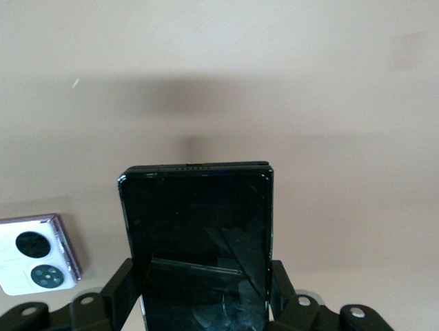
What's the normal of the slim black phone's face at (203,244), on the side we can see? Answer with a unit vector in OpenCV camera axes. x=-0.08, y=0.24, z=-0.97
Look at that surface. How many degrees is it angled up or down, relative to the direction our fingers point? Down by 9 deg
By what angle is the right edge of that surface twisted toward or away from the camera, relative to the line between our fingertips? Toward the camera by 4 deg
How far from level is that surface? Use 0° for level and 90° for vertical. 11 deg
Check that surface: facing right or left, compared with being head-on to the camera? Left
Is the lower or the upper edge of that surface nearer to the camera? The upper edge
